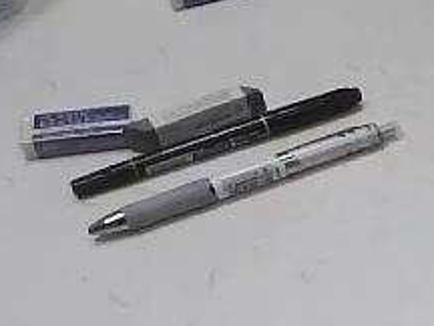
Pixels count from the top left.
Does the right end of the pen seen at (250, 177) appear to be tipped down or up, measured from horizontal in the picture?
up
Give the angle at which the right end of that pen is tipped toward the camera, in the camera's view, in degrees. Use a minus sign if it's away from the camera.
-10
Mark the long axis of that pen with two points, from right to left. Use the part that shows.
(397, 125) and (90, 233)
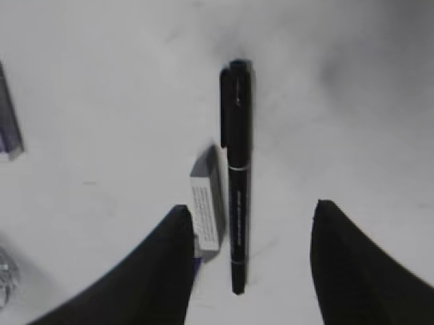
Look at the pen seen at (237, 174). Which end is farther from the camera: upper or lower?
the lower end
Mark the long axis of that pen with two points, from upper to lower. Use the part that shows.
(234, 60) and (240, 294)
